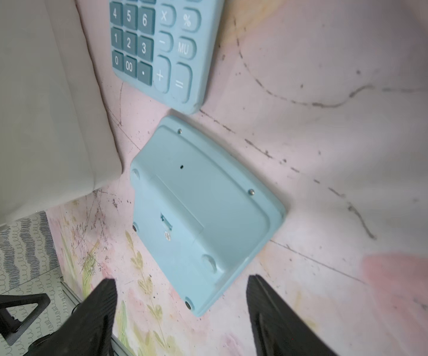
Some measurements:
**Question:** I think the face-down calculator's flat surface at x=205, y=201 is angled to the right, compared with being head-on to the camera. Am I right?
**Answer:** no

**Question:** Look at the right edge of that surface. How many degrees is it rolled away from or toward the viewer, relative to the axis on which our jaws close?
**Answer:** toward by 26°

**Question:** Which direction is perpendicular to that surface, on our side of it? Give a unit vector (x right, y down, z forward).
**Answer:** (-0.29, -0.21, -0.93)

